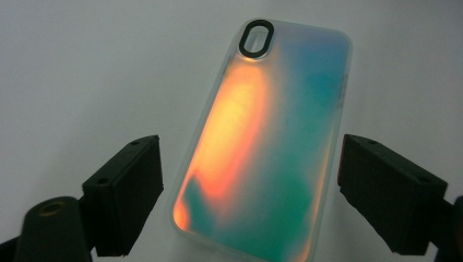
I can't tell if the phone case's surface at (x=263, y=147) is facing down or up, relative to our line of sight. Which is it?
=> up
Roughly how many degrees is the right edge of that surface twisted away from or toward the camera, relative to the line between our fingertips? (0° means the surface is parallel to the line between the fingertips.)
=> 5 deg toward
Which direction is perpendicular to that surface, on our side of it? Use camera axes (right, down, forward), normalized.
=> (-0.08, -0.35, -0.93)
